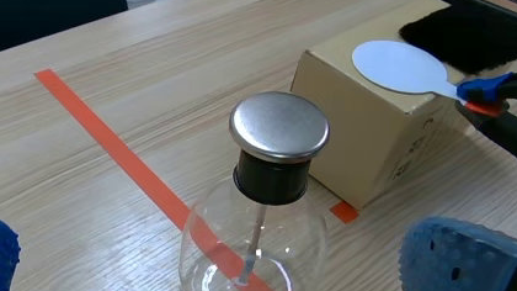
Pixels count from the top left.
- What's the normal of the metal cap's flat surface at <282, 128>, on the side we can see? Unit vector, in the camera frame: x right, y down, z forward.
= (0.12, -0.66, -0.74)
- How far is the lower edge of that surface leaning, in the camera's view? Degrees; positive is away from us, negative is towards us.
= -44
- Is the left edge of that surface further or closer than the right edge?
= Closer.
